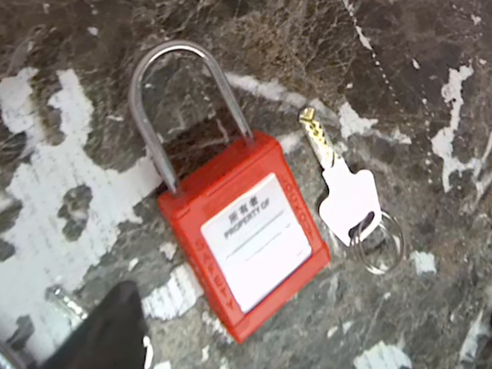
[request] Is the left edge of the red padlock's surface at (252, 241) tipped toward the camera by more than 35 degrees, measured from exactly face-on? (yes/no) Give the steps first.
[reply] Normal (right, down, forward): x=0.38, y=0.22, z=-0.90
Result: No.
